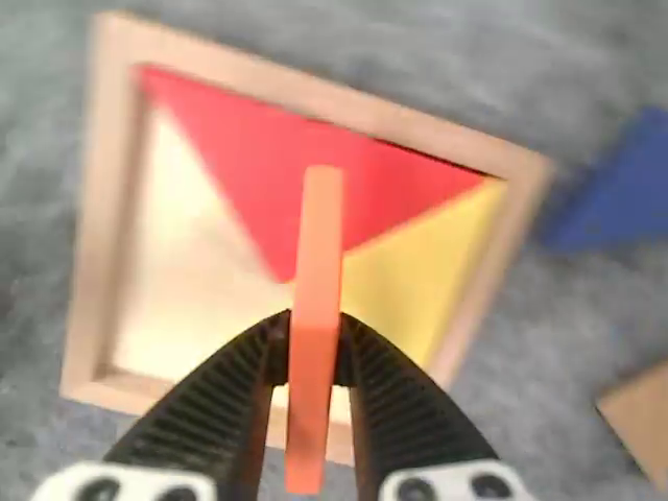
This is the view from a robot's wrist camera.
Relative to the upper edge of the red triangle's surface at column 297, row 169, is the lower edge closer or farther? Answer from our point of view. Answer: Farther.
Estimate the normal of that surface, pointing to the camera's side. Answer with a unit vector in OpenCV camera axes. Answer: (-0.01, 0.33, -0.94)
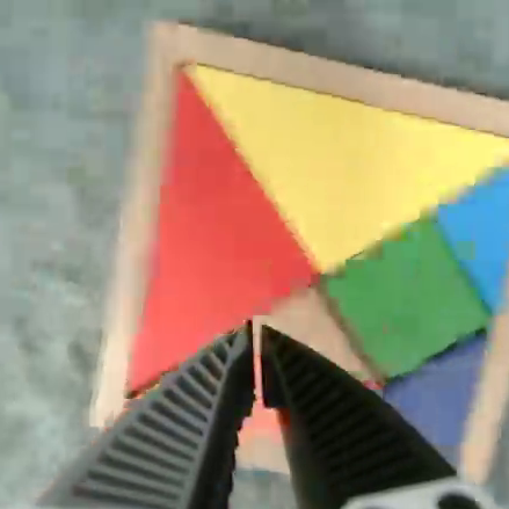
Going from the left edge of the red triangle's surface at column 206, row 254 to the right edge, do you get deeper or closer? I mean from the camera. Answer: Closer.
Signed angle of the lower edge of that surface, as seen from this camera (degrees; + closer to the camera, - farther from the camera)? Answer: -6
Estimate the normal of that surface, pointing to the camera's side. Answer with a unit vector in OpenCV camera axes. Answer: (-0.21, 0.09, -0.97)
